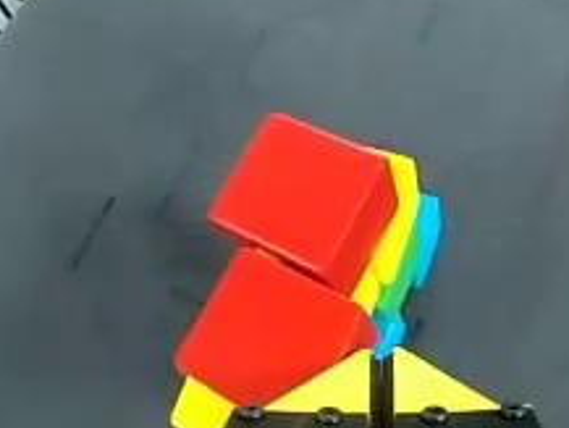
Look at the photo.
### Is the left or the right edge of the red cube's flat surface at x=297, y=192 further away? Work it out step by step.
Normal (right, down, forward): [-0.29, -0.36, -0.89]
Result: Left

